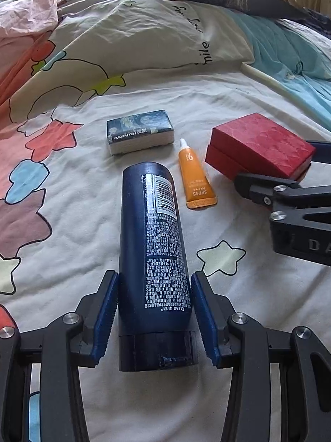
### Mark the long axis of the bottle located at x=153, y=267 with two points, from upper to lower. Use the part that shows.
x=151, y=162 and x=155, y=371

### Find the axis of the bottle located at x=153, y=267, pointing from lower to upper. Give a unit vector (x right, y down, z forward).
x=-0.05, y=-0.84, z=0.54

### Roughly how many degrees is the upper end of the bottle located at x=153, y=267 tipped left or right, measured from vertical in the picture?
Left by 1 deg.

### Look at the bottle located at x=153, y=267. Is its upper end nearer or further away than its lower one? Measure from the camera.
Further away.

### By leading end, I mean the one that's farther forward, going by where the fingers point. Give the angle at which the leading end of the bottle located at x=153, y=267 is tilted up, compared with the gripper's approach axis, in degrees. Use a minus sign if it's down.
42

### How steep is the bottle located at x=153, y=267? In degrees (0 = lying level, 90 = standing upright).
1 deg.

